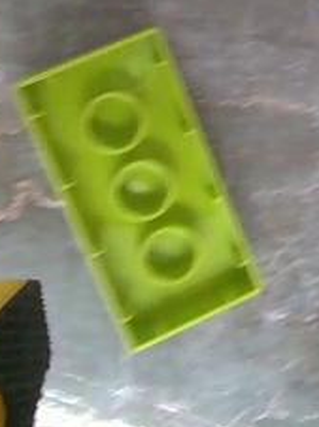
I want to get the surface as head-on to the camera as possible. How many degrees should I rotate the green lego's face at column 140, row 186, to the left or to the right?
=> turn it to the left by 3 deg
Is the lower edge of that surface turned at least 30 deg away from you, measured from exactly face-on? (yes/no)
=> no
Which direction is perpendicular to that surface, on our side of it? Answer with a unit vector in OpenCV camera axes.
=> (0.08, 0.31, -0.95)
